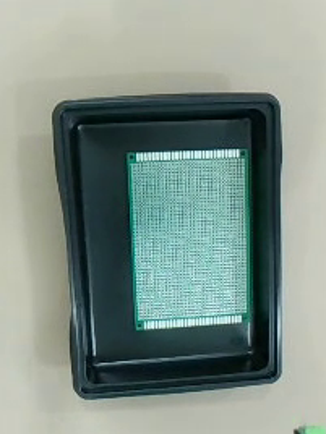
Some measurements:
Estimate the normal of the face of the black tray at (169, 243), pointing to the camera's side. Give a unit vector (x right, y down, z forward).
(0.12, 0.13, -0.98)
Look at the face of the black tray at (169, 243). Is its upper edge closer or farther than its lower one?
closer
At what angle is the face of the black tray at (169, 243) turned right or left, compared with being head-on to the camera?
8° right
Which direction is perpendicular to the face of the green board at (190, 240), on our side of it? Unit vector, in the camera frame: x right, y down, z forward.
(0.12, 0.13, -0.98)
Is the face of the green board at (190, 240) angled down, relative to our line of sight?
yes
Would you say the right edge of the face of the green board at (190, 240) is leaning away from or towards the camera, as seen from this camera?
away
